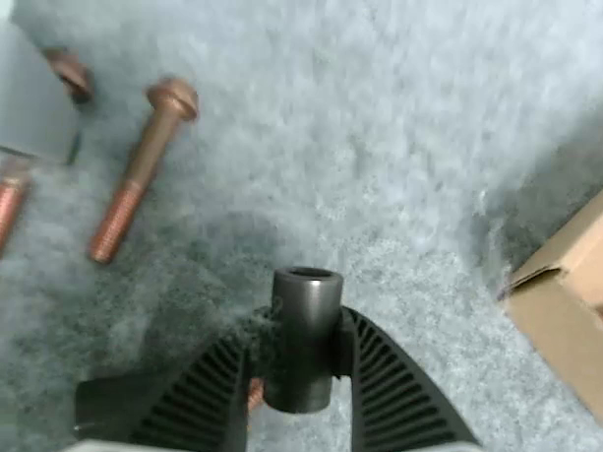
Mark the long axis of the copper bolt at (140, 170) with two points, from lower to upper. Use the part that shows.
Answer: (97, 261) and (183, 80)
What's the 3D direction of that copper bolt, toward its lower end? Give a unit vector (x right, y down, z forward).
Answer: [-0.31, 0.91, -0.29]
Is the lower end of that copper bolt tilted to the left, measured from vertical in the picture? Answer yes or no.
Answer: Yes.
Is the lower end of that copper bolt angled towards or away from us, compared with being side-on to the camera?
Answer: Towards us.
